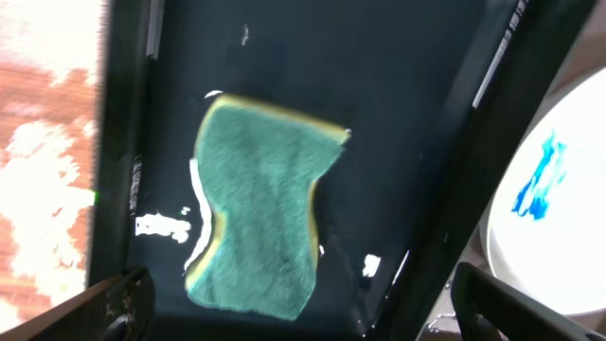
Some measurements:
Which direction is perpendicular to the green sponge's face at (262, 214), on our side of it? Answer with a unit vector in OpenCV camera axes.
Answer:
x=0.12, y=0.35, z=-0.93
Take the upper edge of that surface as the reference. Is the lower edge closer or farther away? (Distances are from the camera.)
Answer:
farther away
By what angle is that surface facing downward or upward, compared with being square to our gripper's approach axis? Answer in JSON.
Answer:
{"direction": "up", "degrees": 5}
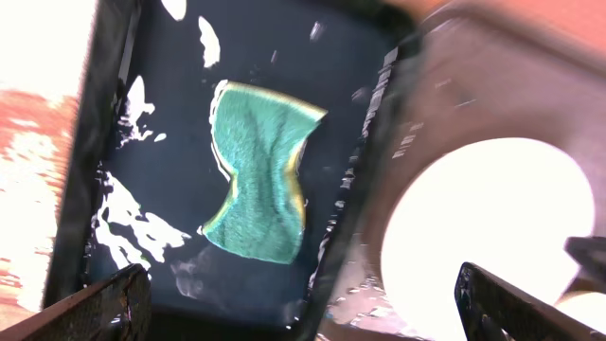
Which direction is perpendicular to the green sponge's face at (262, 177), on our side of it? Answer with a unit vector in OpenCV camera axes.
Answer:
x=0.14, y=0.23, z=-0.96
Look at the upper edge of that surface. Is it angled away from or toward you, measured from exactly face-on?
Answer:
toward
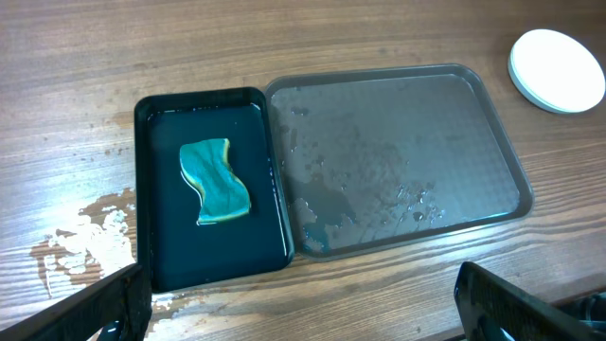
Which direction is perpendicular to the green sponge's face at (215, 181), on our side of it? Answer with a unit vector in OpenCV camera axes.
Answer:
x=0.12, y=-0.35, z=-0.93
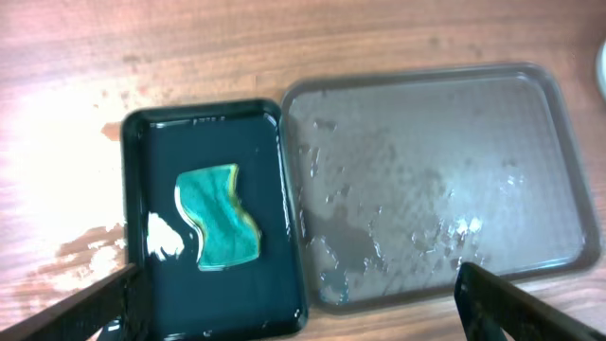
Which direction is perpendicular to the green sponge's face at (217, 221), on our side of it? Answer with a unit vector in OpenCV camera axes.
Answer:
x=0.08, y=-0.18, z=-0.98
